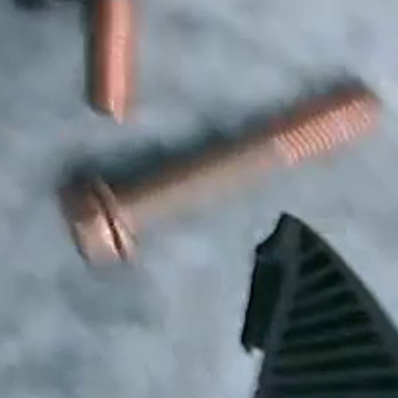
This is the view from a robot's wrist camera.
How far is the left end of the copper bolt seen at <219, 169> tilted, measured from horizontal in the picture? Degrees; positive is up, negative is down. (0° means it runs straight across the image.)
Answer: -23
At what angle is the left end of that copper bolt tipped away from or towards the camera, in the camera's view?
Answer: towards by 20°
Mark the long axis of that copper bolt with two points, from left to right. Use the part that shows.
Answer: <71, 231> and <379, 102>
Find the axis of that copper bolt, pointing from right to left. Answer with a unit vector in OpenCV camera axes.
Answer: [-0.87, 0.39, -0.30]
